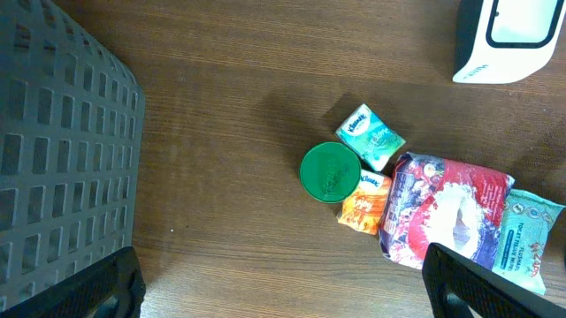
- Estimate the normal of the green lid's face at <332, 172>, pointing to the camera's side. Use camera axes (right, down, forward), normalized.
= (-0.06, 0.02, -1.00)
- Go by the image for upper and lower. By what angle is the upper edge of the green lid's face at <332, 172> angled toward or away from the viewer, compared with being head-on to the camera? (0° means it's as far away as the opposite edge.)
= Toward by 4°.
